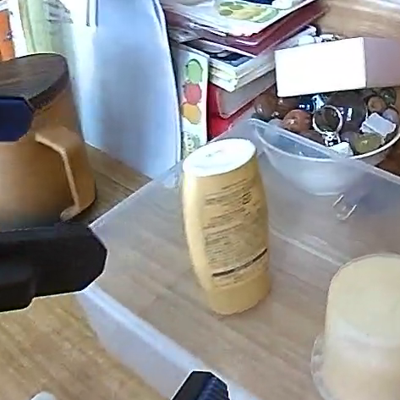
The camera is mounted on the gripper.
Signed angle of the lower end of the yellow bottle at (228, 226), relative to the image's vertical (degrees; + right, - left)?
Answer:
5
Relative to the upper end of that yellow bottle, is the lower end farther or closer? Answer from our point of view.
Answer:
farther
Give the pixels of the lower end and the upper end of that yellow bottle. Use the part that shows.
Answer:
(237, 313) and (222, 139)
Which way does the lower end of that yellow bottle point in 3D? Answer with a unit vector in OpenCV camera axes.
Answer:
[0.10, 0.82, 0.57]
